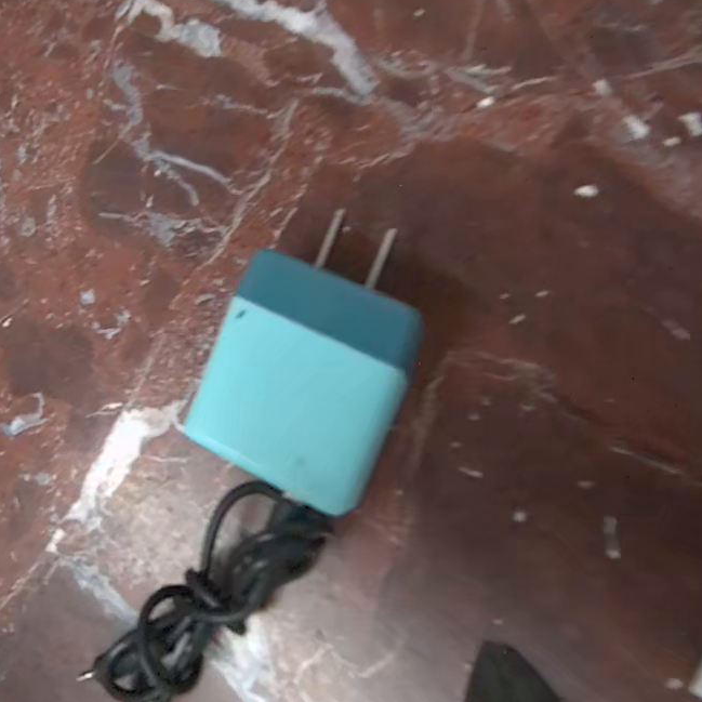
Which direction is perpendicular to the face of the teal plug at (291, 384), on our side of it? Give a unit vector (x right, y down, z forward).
(-0.14, -0.10, -0.99)
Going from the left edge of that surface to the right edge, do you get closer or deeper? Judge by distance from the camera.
closer
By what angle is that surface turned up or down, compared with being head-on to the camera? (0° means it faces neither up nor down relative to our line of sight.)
up by 3°
